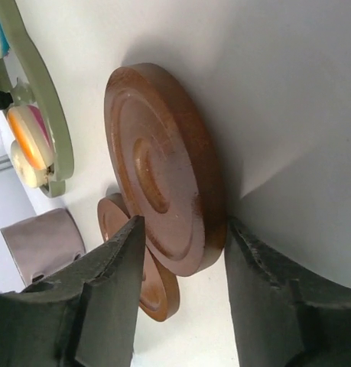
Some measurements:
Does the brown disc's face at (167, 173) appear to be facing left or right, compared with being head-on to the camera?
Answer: left
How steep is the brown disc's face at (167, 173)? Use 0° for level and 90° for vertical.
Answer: 3 degrees
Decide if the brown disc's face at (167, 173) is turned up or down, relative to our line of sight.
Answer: down
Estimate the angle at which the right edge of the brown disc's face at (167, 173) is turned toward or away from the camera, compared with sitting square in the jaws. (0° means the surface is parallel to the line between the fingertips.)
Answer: toward by 55 degrees
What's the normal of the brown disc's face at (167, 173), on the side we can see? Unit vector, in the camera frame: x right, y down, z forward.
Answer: (-0.84, 0.32, -0.45)
